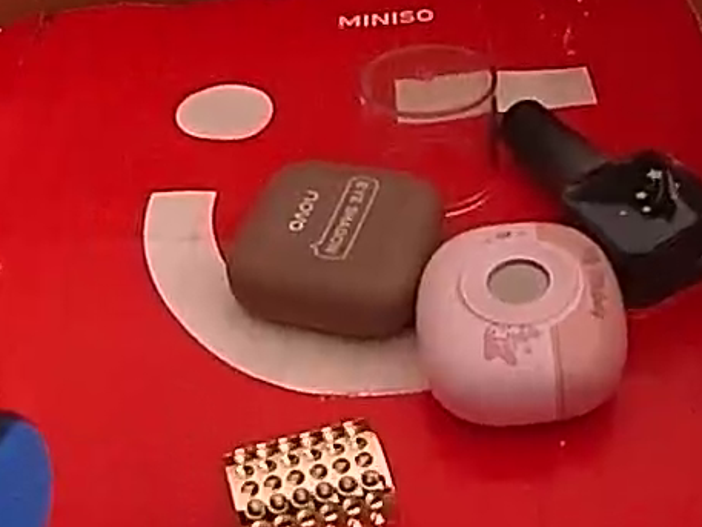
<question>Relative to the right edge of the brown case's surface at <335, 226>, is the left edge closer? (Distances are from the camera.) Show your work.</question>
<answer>Normal (right, down, forward): (-0.11, -0.69, -0.71)
Result: no</answer>
